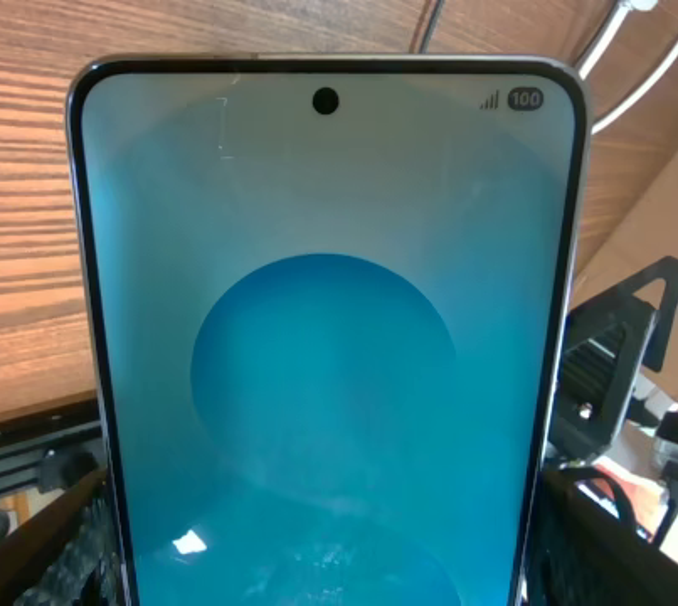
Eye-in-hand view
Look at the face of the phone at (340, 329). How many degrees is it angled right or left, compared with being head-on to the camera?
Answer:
1 degree right
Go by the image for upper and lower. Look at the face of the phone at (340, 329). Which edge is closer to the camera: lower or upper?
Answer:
The upper edge
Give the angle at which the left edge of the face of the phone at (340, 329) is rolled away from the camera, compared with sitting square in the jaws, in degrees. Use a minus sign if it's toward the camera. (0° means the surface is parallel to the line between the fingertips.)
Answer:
1
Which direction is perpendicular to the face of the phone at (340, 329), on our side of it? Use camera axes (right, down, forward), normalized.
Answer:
[0.01, 0.28, -0.96]
